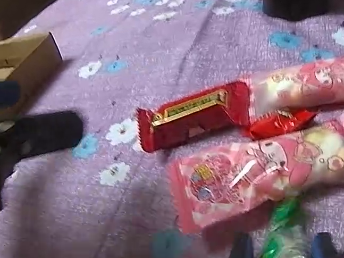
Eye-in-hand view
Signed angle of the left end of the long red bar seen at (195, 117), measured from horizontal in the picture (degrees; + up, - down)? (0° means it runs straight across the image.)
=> -18
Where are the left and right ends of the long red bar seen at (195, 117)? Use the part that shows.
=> (137, 137) and (253, 99)
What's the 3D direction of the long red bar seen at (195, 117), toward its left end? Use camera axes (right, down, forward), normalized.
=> (-0.93, 0.30, 0.19)
